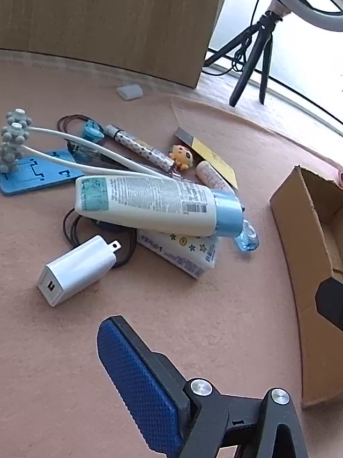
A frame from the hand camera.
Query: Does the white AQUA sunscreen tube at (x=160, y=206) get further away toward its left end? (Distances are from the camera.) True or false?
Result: false
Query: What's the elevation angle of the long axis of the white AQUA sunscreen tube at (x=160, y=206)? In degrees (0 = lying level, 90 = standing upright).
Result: 8°
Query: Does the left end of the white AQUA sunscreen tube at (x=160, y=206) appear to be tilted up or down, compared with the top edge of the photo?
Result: up
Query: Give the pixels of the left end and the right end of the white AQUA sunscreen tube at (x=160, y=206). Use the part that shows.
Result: (x=74, y=193) and (x=243, y=220)
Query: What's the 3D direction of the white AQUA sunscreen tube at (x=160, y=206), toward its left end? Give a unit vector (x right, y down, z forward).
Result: x=-0.93, y=-0.14, z=-0.34
